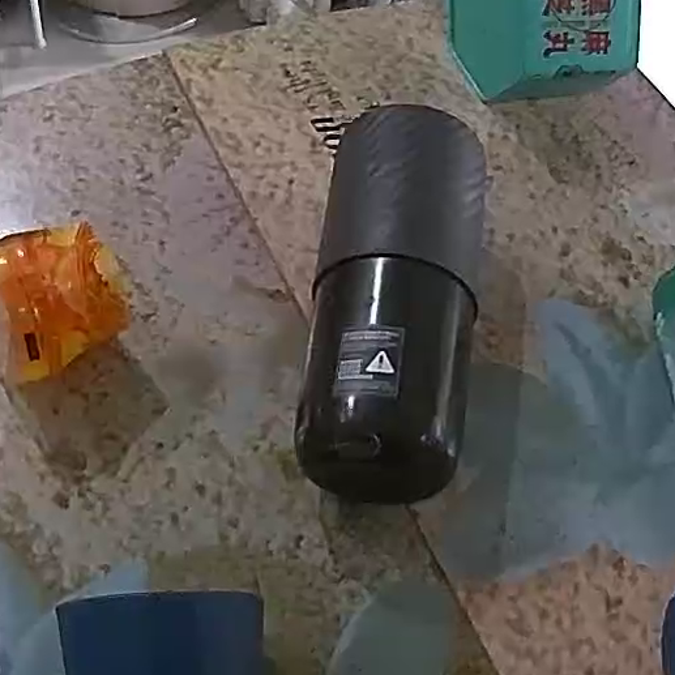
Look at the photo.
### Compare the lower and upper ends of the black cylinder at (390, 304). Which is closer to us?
lower

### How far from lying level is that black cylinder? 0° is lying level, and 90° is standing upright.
6 degrees

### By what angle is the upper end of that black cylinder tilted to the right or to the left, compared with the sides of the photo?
9 degrees right

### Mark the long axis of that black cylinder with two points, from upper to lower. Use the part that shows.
(421, 106) and (358, 501)

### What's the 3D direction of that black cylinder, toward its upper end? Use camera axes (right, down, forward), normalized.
[0.17, -0.88, 0.44]

